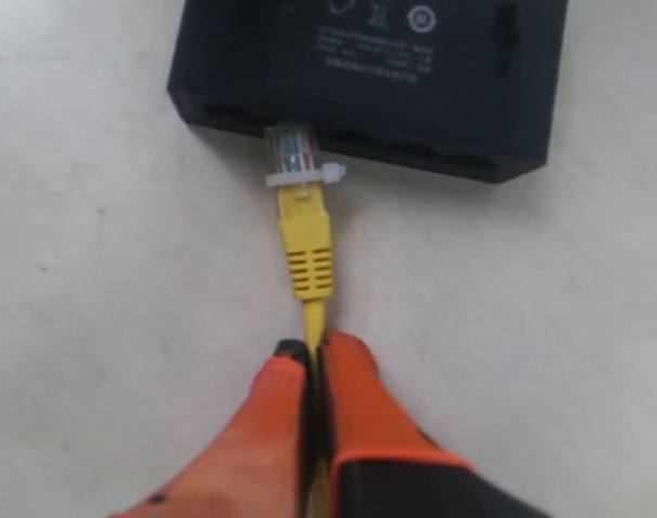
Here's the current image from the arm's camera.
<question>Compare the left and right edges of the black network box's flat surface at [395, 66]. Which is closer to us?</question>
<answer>The left edge.</answer>
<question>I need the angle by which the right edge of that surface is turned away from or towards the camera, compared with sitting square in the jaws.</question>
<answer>5° away from the camera.</answer>
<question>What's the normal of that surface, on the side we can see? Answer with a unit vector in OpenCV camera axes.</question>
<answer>[0.15, -0.01, -0.99]</answer>
